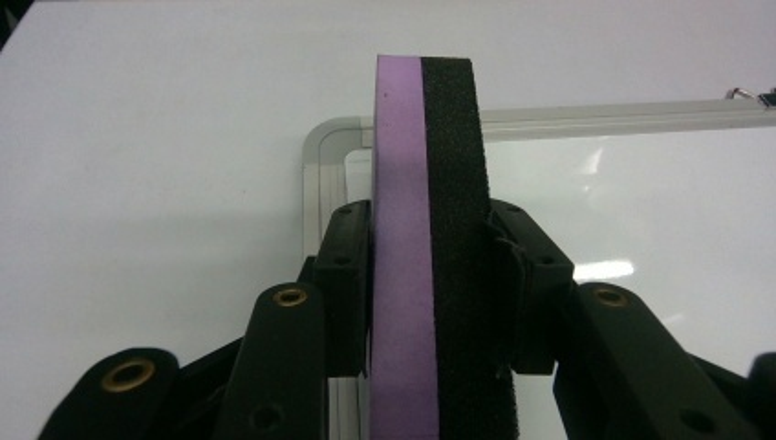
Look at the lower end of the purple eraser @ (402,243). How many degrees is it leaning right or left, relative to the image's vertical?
1 degree right.
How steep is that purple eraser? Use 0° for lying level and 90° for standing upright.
2 degrees.
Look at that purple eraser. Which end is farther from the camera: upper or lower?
The upper end.
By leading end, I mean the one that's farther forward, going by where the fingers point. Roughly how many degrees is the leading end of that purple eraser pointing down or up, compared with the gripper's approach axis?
44 degrees up.
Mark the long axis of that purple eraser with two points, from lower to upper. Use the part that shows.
(406,439) and (399,57)
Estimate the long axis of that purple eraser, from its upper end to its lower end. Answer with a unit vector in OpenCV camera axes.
(0.00, 0.88, -0.47)
